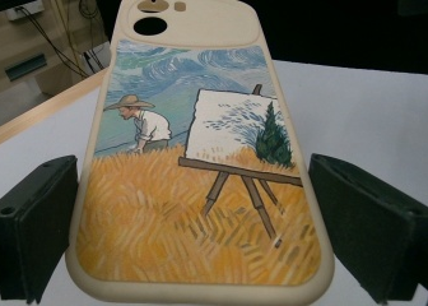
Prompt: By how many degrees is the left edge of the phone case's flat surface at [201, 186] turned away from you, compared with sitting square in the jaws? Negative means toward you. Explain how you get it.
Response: Normal (right, down, forward): (0.12, -0.54, -0.83)
Line between the fingertips: (0.98, 0.00, 0.18)
Result: 2

